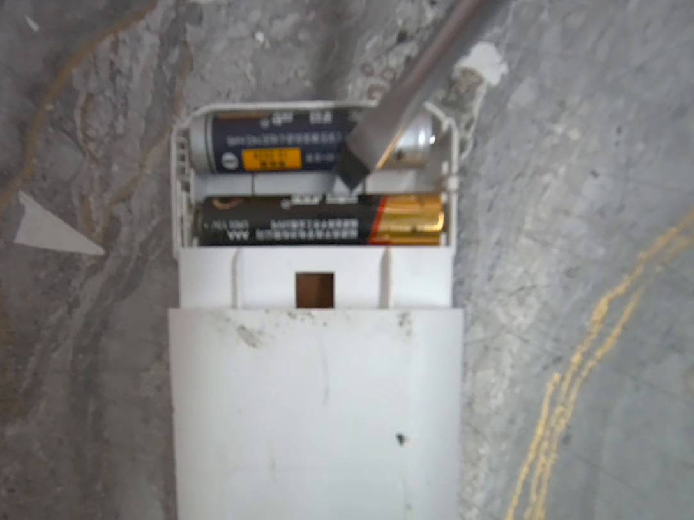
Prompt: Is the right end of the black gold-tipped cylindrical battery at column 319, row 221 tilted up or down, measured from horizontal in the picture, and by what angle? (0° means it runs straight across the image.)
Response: 0°

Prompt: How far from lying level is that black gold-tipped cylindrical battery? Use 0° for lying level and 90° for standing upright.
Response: 0°

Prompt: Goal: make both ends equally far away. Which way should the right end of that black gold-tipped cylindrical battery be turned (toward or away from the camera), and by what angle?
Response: 0°

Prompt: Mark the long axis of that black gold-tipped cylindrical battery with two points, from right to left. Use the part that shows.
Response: column 445, row 220 and column 194, row 221

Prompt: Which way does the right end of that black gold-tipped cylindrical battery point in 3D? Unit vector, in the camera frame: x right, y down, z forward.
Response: (1.00, 0.00, 0.05)

